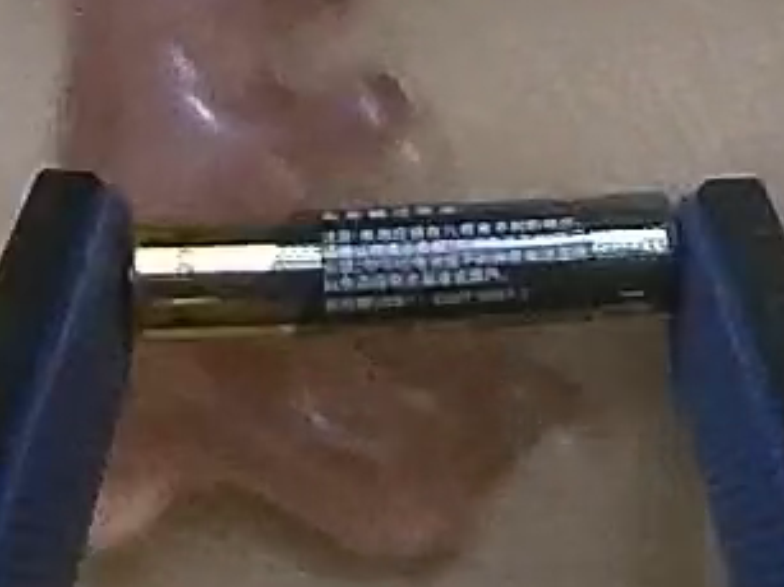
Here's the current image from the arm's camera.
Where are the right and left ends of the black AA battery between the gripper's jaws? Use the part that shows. 680,243 and 132,293
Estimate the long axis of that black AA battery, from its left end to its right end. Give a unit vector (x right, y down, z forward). (1.00, -0.09, -0.02)
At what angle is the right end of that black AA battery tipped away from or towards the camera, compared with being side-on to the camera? 1 degree towards
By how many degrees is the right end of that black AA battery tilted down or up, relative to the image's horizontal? 5 degrees up
